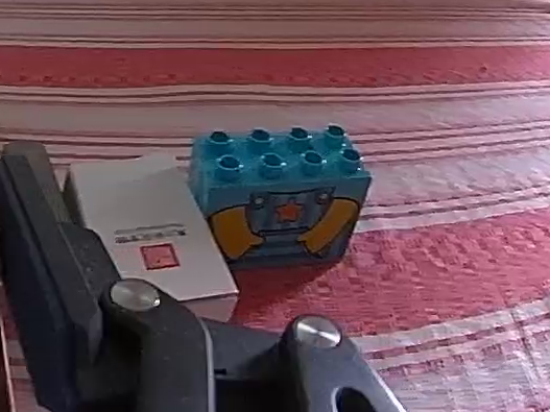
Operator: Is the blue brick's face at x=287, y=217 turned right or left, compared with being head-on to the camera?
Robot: right
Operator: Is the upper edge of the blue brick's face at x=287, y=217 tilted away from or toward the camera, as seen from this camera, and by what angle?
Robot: 38° toward the camera
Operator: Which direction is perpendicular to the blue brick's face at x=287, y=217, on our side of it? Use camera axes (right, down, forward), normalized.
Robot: x=0.30, y=0.57, z=-0.77
